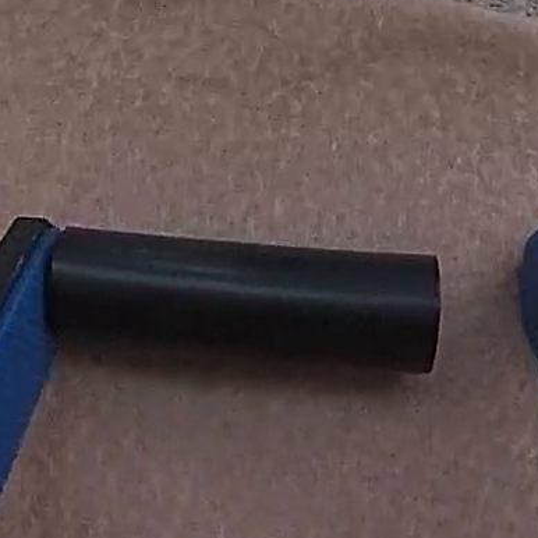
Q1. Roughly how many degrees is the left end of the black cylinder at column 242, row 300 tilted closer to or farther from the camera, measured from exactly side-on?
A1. 5 degrees farther

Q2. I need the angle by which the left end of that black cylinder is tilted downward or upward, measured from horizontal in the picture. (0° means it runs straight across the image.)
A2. 4 degrees up

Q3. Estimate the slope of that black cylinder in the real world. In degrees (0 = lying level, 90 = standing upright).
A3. 1 degree

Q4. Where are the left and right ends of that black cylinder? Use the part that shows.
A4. column 47, row 280 and column 439, row 310

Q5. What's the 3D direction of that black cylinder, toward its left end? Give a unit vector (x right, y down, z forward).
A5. x=-1.00, y=-0.07, z=0.06

